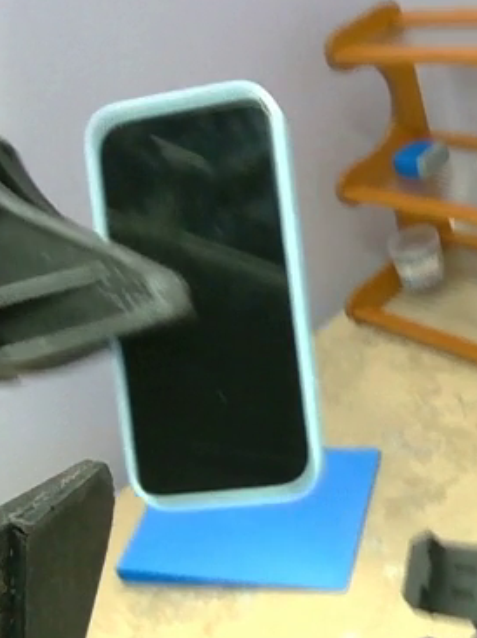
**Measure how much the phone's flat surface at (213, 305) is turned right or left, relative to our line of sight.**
Left by 19 degrees

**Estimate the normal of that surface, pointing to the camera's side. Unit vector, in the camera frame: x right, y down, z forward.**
x=-0.30, y=-0.07, z=-0.95

